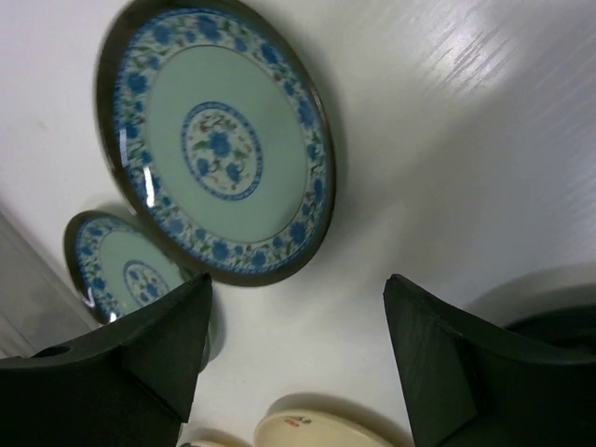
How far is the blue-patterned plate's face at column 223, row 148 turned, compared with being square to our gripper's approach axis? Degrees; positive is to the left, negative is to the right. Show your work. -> Normal (right, down, forward): x=-0.46, y=0.41, z=-0.79
Fingers: x=0.00, y=-0.75, z=0.67
Result: 29
